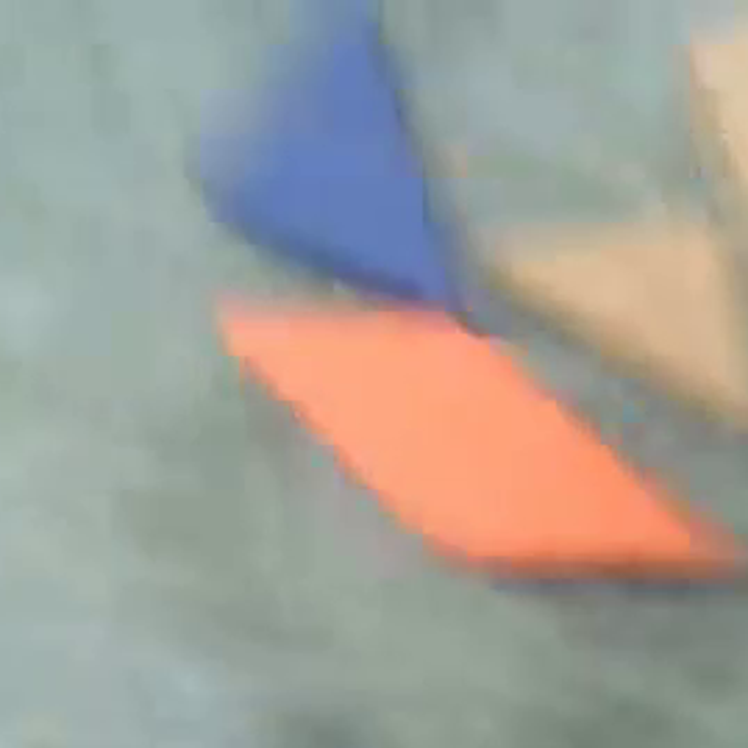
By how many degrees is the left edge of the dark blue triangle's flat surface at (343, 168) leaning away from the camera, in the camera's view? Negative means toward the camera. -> 17
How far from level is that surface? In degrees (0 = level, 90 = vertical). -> 12°
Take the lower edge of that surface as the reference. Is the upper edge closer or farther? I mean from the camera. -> Farther
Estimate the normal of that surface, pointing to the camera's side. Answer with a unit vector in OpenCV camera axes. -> (-0.23, -0.37, -0.90)
